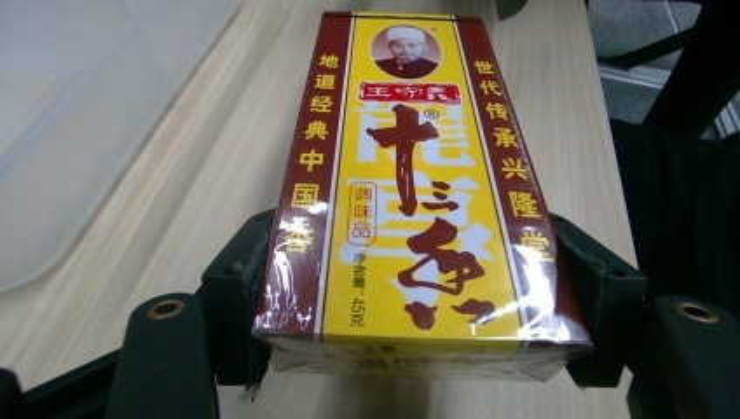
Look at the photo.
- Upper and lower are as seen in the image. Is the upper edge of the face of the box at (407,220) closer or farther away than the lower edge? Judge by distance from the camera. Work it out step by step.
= Normal (right, down, forward): [0.01, -0.58, -0.81]
Result: farther away
